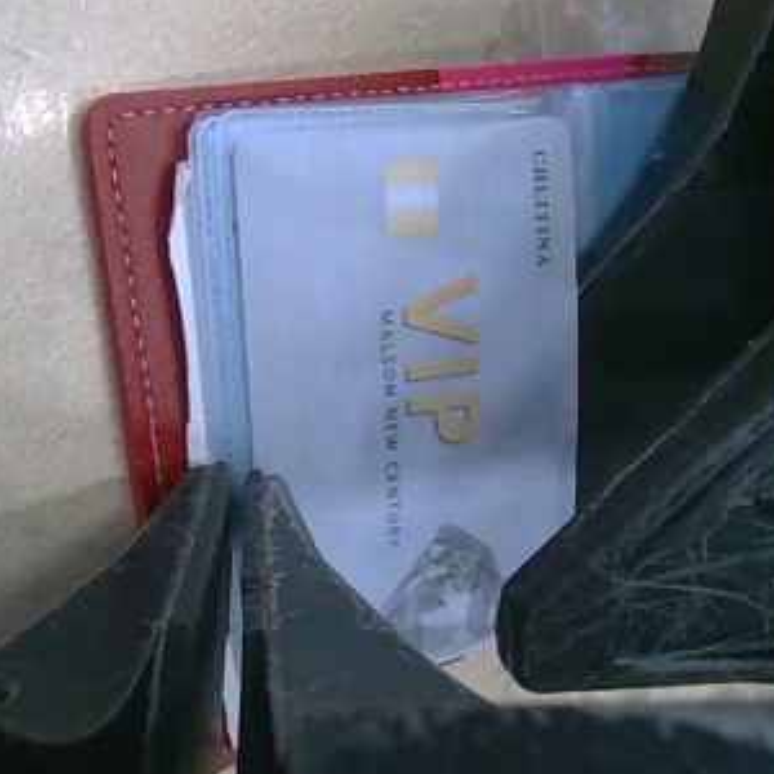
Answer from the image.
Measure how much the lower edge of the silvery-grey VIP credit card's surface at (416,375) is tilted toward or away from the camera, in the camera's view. 12° away
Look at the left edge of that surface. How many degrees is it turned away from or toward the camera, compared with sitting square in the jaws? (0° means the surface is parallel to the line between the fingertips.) 17° toward
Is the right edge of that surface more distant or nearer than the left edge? more distant
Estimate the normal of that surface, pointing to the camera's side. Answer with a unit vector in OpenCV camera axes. x=0.40, y=0.21, z=-0.89
